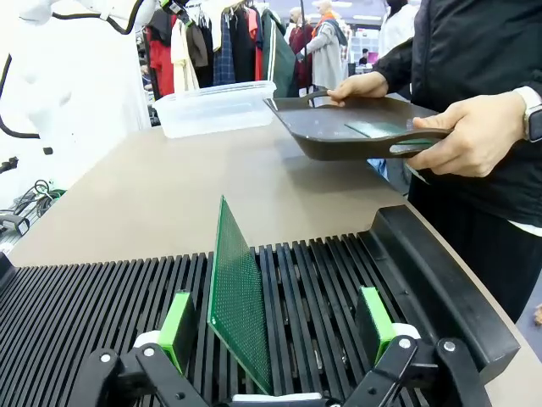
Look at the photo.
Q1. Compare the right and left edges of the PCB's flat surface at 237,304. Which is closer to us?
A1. left

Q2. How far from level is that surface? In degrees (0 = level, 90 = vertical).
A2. 75°

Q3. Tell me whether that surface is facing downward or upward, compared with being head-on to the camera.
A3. up

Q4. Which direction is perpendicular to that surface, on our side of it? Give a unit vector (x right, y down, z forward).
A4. [0.94, -0.33, -0.07]

